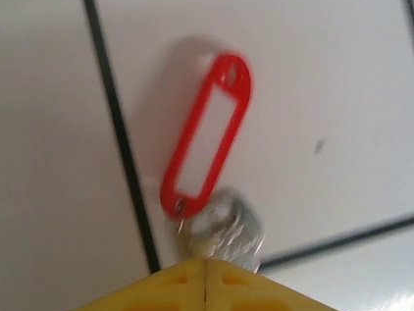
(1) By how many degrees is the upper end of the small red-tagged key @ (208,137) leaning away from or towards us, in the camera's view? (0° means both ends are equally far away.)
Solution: Away by 3 deg
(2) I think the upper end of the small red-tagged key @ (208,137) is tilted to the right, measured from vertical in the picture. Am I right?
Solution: Yes
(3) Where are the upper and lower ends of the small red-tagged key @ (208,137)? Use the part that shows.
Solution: (241,55) and (175,220)
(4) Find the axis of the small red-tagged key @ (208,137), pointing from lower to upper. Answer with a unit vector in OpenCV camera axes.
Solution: (0.37, -0.93, 0.00)
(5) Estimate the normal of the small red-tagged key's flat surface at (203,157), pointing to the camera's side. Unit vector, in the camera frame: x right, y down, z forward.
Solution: (0.15, 0.04, -0.99)
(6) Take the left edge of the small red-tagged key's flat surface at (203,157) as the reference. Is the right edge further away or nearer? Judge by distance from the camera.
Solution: Further away
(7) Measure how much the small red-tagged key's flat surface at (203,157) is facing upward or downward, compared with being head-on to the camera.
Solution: Down by 2 deg
